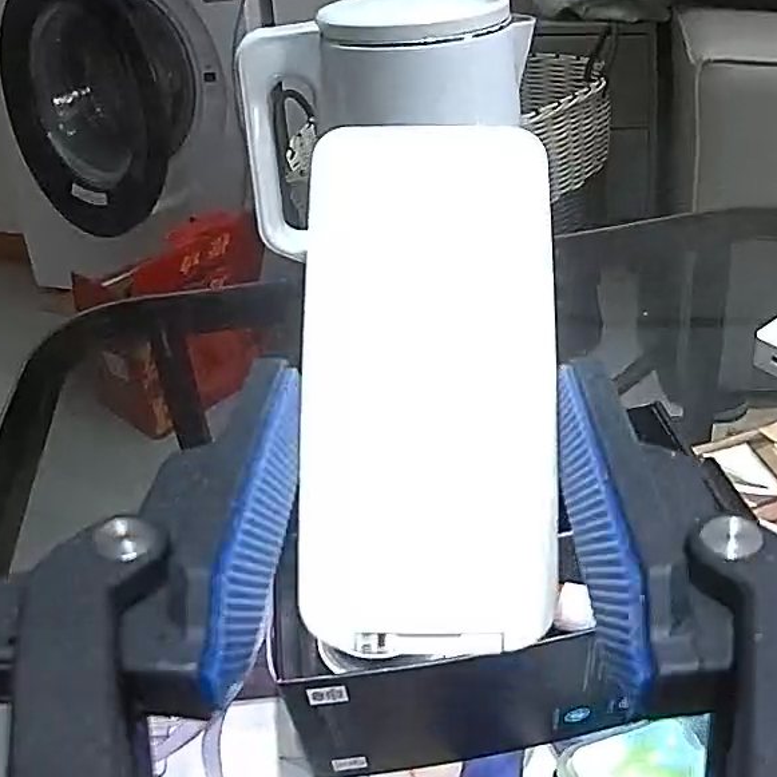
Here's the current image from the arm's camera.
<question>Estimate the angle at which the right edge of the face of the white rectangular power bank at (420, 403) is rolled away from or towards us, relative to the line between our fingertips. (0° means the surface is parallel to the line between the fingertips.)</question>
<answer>Towards by 3°</answer>
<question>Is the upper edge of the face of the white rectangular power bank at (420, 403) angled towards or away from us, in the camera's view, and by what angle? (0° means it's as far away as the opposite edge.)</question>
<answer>Away by 5°</answer>
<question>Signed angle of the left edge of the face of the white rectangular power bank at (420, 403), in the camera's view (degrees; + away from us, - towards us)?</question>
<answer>3</answer>
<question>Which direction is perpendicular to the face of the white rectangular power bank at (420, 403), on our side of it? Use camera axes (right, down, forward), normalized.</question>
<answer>x=-0.09, y=-0.10, z=-0.99</answer>
